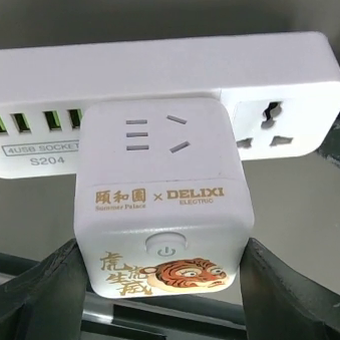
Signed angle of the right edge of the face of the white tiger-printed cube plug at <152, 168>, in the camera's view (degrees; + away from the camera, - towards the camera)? 0
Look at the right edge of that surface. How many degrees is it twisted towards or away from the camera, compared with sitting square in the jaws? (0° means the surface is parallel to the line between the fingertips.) Away by 2°
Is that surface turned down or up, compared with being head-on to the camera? Up
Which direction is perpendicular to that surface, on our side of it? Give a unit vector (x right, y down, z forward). (0.03, -0.60, -0.80)
